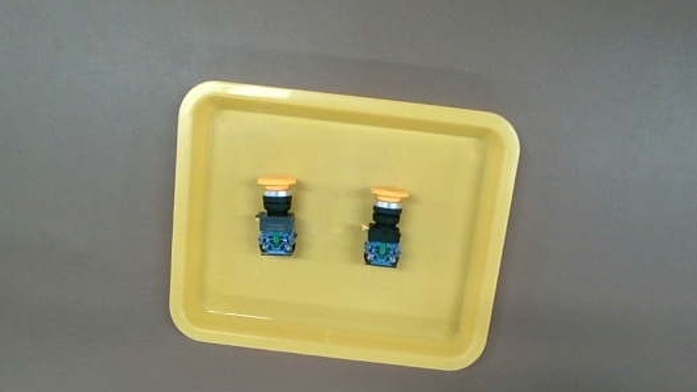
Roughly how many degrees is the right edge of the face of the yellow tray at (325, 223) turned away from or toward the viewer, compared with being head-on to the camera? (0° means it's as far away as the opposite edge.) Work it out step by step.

Normal (right, down, forward): [-0.02, 0.06, -1.00]
Result: toward the viewer by 4°

